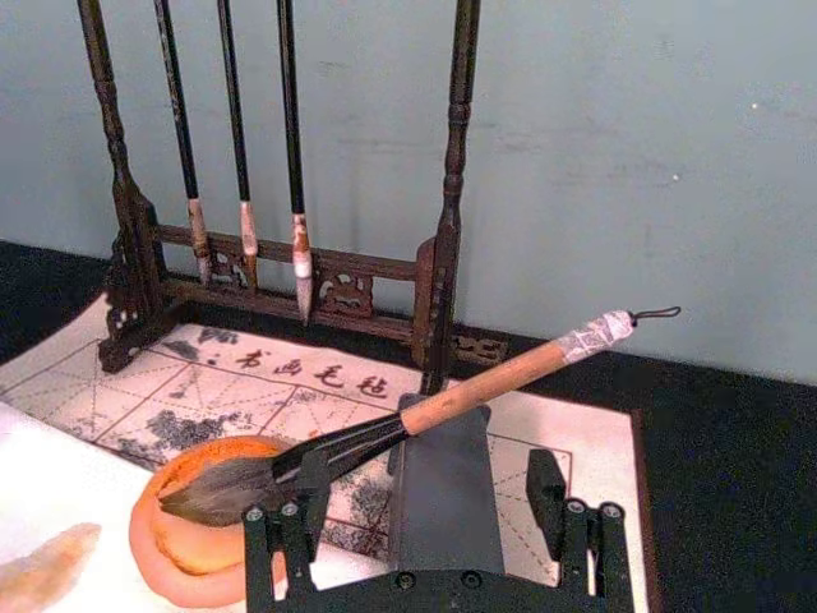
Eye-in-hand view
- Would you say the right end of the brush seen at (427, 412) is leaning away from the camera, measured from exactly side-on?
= no
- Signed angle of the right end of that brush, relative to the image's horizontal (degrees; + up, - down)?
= 23
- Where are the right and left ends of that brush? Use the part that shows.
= (677, 303) and (166, 523)
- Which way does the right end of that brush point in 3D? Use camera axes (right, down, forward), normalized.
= x=0.87, y=-0.43, z=-0.25
